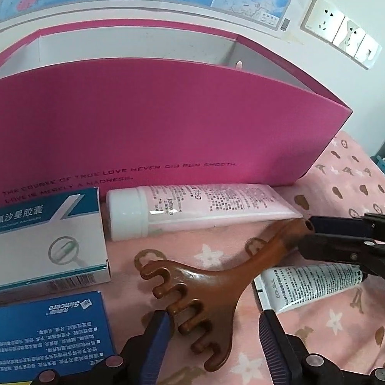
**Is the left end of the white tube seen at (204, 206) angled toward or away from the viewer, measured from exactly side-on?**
toward

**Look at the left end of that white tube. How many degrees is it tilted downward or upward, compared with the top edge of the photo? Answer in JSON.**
{"direction": "down", "degrees": 4}

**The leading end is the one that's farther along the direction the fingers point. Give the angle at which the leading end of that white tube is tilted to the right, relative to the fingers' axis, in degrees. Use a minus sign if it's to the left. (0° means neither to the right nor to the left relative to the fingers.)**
58

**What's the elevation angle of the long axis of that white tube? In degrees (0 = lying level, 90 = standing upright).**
7 deg

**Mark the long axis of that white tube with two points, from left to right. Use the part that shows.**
(108, 216) and (301, 203)

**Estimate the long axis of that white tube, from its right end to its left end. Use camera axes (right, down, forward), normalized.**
(-0.89, 0.03, -0.45)

